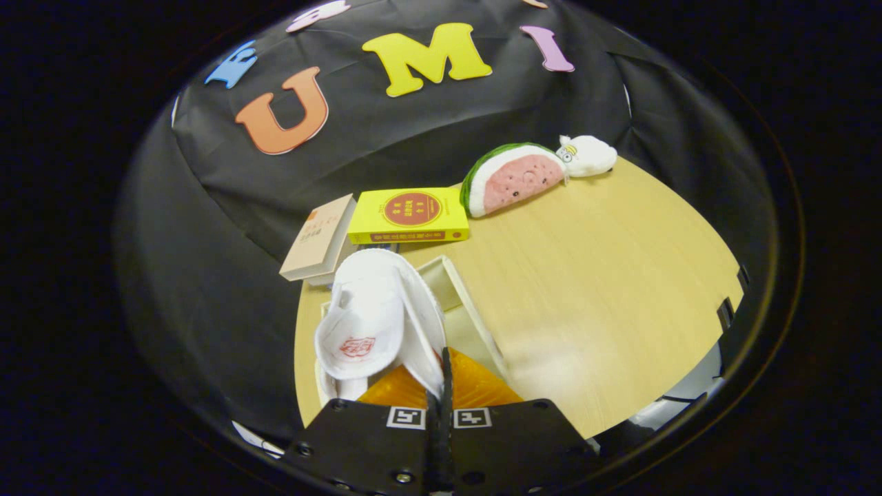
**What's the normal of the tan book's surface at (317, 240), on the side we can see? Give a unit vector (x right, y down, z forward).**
[-0.31, -0.61, -0.73]

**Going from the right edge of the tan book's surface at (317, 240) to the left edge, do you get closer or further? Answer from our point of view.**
Further.

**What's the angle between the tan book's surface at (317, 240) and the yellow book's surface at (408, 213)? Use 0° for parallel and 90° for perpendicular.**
20°.

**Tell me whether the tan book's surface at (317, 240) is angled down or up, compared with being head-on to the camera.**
Up.

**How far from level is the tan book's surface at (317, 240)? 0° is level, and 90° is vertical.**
2°.

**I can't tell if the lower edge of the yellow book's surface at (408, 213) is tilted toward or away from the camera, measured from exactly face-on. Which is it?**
Toward.

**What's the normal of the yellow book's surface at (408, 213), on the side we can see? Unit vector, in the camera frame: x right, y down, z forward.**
[0.04, -0.60, -0.80]

